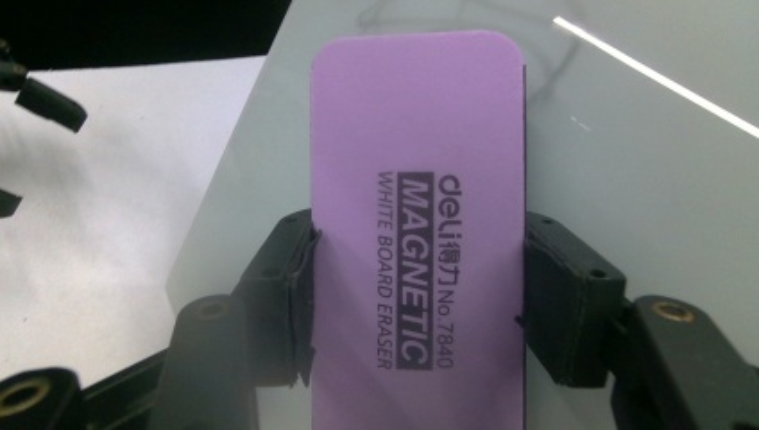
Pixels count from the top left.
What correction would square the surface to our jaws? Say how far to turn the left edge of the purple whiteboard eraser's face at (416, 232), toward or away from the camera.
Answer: turn it 8° toward the camera
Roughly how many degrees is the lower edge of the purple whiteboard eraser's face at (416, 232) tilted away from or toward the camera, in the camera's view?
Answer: 3° away from the camera
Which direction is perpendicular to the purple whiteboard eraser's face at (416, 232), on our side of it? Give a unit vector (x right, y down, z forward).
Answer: x=-0.13, y=0.01, z=-0.99
